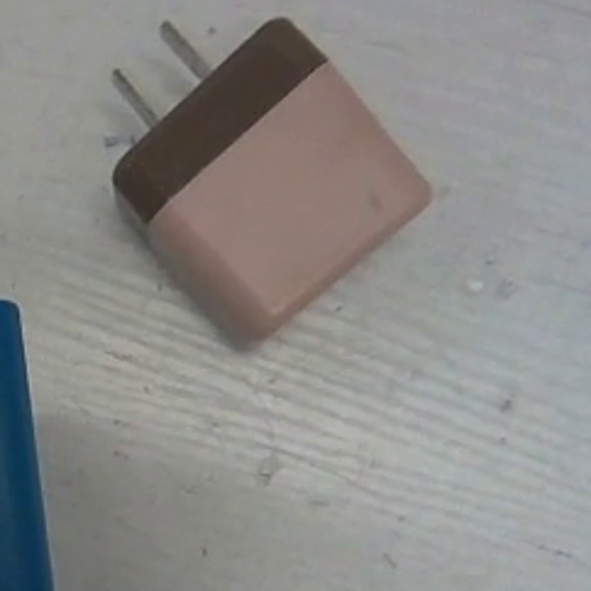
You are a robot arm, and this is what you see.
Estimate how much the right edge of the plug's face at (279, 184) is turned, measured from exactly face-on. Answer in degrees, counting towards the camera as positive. -7
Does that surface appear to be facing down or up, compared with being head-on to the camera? Up
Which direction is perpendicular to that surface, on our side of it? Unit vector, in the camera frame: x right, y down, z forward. [0.14, -0.12, -0.98]
